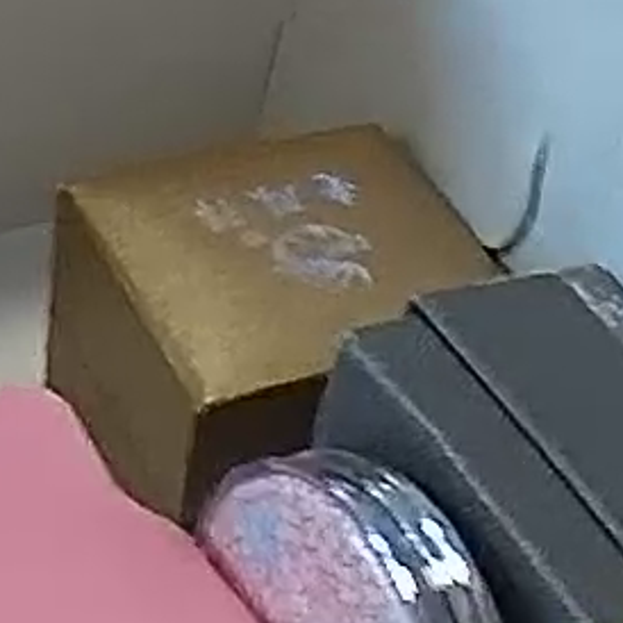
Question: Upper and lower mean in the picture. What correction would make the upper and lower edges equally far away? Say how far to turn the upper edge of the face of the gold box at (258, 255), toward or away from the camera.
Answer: Turn it toward the camera by 51 degrees.

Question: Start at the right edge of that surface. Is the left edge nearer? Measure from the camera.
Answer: Yes.

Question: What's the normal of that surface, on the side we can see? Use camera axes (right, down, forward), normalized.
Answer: (0.11, -0.76, -0.64)

